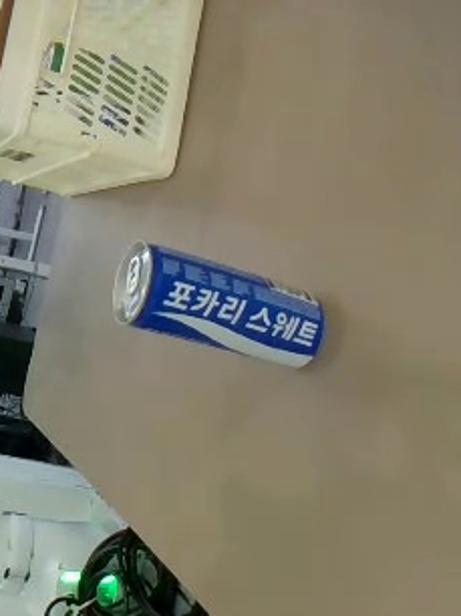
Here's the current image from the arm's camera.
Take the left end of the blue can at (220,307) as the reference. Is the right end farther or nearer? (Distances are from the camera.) Farther.
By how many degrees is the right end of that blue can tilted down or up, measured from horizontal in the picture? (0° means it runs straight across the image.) Down by 16°.
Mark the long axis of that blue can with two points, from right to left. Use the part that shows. (322,337) and (116,280)
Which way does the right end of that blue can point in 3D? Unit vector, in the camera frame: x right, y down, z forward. [0.86, 0.23, 0.45]
